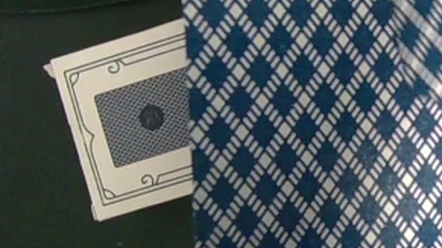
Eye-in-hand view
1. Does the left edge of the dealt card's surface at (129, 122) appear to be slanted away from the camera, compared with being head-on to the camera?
Yes.
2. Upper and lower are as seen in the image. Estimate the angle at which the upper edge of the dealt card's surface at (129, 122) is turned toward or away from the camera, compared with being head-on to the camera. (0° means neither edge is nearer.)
3° toward the camera.
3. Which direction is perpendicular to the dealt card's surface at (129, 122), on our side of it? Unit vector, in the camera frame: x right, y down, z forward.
[-0.45, 0.05, -0.89]
